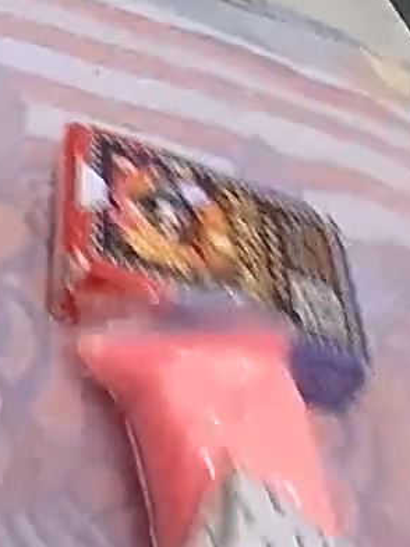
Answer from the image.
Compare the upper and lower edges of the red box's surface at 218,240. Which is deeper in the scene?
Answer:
Upper.
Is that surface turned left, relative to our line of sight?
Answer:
No.
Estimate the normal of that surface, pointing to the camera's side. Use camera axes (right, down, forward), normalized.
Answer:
[0.44, -0.67, -0.60]
